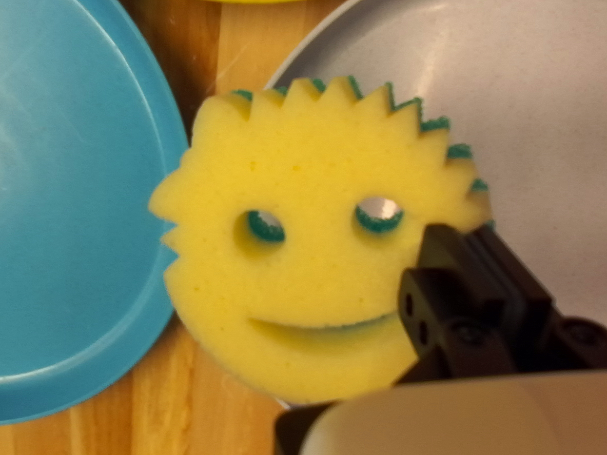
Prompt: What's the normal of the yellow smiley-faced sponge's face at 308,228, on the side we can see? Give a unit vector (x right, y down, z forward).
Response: x=0.00, y=0.31, z=-0.95

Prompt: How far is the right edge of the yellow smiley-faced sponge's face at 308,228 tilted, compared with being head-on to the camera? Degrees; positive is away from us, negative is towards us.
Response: 0

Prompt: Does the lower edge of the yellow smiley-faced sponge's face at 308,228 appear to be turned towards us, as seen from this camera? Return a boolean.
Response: false

